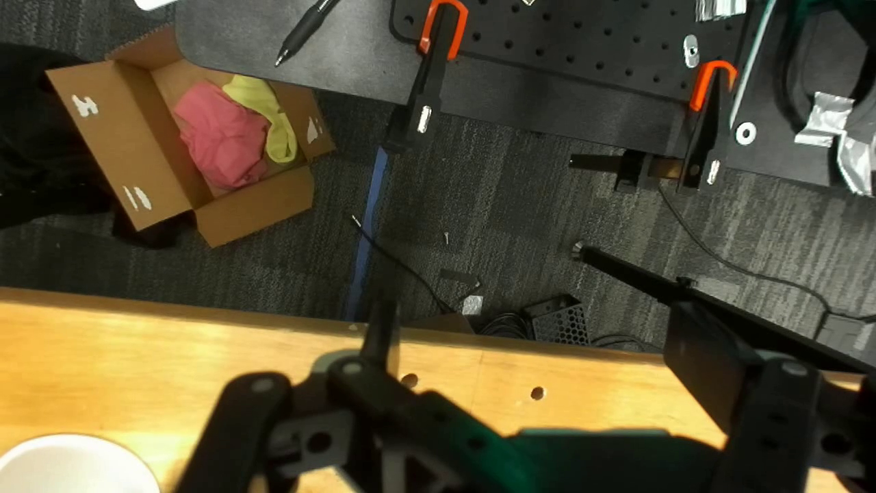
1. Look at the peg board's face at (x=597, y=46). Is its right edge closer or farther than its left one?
farther
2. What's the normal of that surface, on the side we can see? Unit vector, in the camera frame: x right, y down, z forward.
(0.17, 0.27, -0.95)
